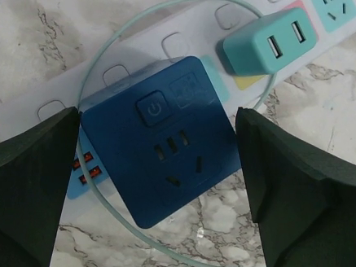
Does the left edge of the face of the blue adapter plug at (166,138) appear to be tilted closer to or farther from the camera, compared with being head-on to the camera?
closer

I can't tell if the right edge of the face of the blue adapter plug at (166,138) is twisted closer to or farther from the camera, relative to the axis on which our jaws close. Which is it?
farther

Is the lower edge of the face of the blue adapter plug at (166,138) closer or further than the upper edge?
further

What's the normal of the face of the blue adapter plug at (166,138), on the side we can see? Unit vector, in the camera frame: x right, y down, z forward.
(0.30, 0.14, -0.94)

